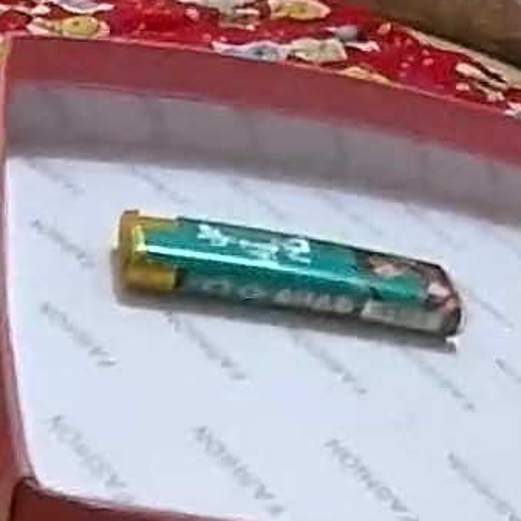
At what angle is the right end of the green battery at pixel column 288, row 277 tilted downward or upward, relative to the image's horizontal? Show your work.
Ends: right column 462, row 313; left column 112, row 250
Result: 10 degrees downward.

